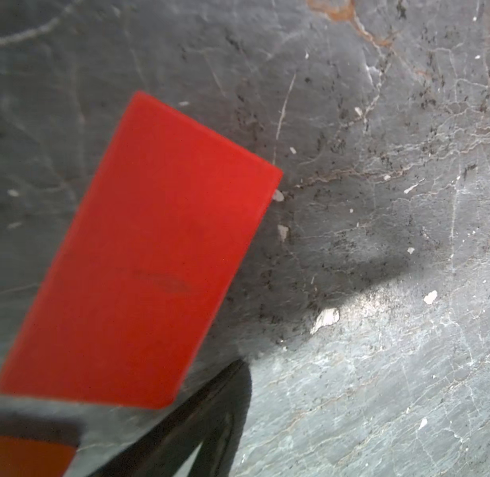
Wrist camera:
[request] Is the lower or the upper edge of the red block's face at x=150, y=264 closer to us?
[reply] Upper
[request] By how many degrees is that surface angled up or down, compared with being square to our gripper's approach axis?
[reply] Up by 13°
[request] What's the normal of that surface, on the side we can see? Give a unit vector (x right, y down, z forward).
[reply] (-0.02, 0.25, -0.97)
